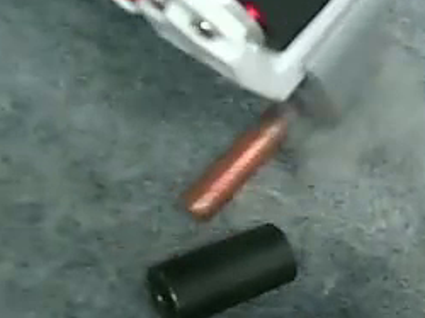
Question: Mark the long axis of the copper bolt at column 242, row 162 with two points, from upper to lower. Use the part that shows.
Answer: column 290, row 109 and column 193, row 216

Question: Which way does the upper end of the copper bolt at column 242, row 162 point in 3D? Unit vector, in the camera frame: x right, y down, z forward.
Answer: x=0.62, y=-0.72, z=0.30

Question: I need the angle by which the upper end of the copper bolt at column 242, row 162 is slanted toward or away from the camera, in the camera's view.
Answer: Away by 19°

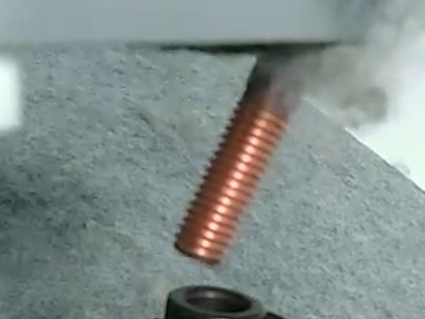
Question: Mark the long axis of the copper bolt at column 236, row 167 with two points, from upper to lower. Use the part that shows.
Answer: column 283, row 76 and column 190, row 256

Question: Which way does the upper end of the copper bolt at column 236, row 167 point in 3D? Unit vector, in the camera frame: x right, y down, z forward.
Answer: x=0.46, y=-0.89, z=0.06

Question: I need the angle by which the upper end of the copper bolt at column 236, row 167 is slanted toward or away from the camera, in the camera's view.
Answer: Away by 4°

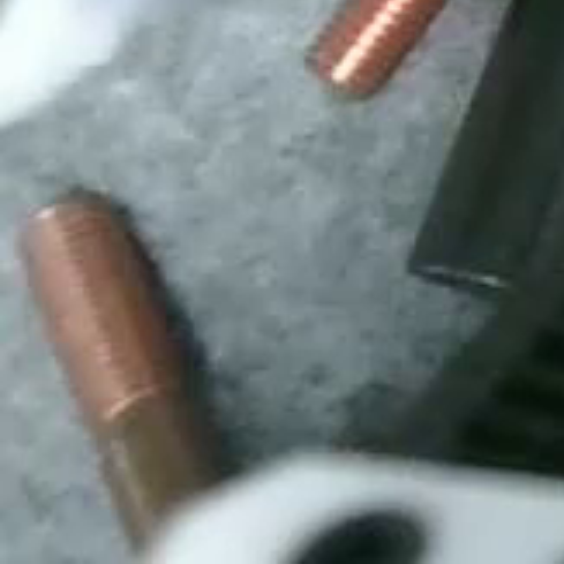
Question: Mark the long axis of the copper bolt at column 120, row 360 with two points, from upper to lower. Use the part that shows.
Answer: column 58, row 198 and column 184, row 524

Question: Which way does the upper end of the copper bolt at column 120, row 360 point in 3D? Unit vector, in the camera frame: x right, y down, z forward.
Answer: x=-0.38, y=-0.79, z=0.49

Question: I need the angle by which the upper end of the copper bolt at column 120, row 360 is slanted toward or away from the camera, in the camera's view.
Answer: Away by 30°

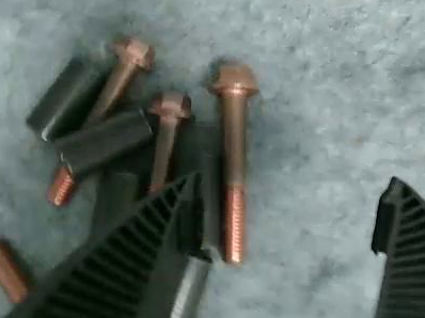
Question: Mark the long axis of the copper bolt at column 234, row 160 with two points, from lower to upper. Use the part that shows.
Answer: column 237, row 263 and column 232, row 64

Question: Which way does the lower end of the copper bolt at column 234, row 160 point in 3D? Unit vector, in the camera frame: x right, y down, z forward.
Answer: x=0.02, y=1.00, z=-0.08

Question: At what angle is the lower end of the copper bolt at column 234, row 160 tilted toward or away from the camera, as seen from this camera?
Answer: Toward by 4°

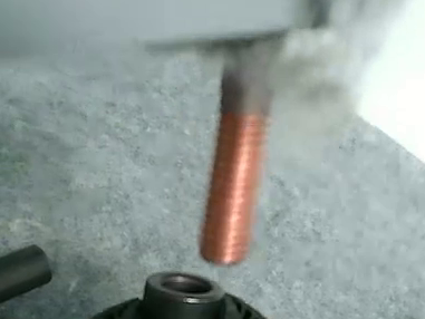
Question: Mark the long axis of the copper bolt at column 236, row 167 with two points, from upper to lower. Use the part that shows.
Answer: column 251, row 66 and column 222, row 264

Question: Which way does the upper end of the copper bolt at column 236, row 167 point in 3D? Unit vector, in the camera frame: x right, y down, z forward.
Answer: x=0.12, y=-0.97, z=-0.20

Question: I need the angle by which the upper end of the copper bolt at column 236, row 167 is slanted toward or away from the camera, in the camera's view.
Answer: Toward by 13°

